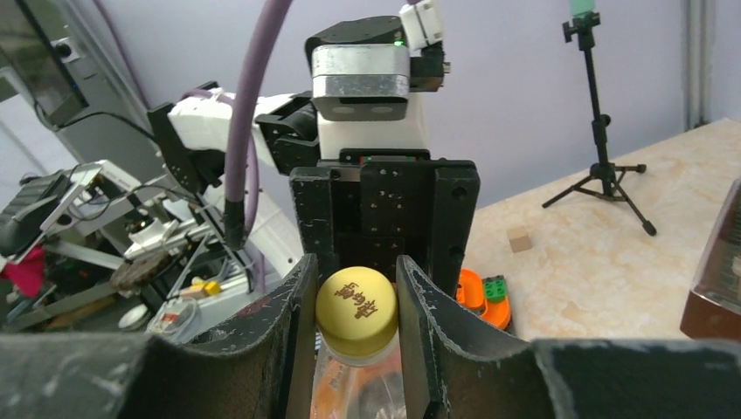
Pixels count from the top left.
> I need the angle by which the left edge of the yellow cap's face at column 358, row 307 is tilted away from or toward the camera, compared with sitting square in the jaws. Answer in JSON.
{"direction": "away", "degrees": 3}
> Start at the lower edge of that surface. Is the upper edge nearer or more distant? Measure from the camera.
more distant
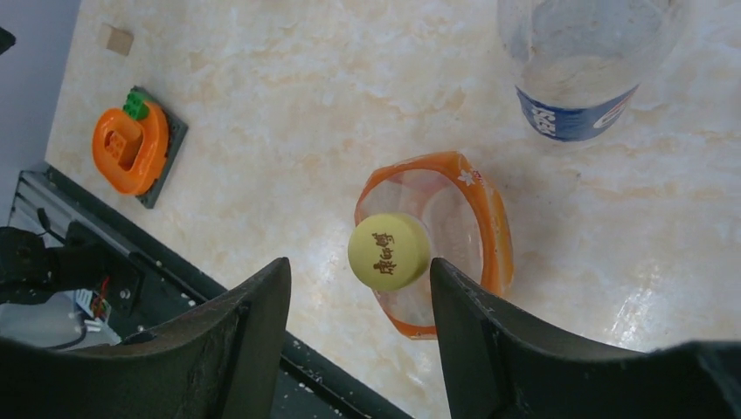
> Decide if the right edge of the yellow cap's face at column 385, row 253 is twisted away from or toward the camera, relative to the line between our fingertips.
toward
